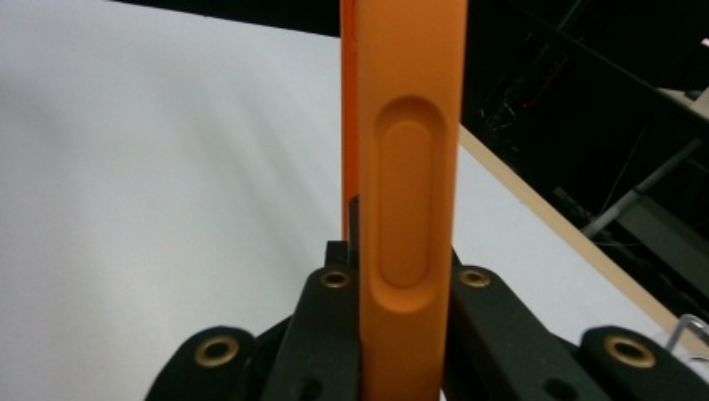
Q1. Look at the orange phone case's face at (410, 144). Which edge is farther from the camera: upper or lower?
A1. the lower edge

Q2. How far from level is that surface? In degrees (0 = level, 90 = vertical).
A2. 69 degrees

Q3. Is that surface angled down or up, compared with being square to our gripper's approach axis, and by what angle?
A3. down by 1 degree

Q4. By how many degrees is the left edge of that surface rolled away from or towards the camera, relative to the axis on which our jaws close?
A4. away from the camera by 1 degree

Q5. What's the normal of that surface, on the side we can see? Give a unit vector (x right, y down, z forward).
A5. x=-0.01, y=0.33, z=-0.94

